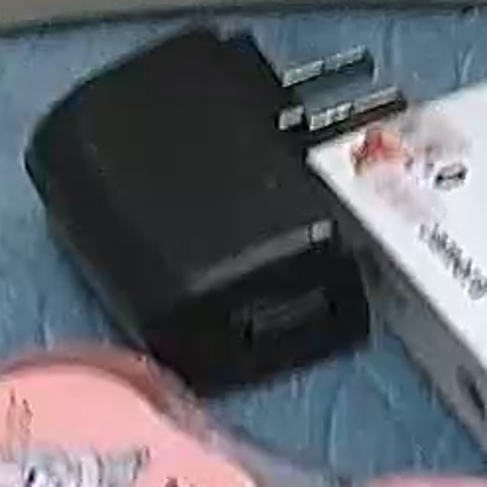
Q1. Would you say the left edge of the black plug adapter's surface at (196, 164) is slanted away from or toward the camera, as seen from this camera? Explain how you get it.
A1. Normal (right, down, forward): [-0.25, -0.64, -0.73]
Result: away

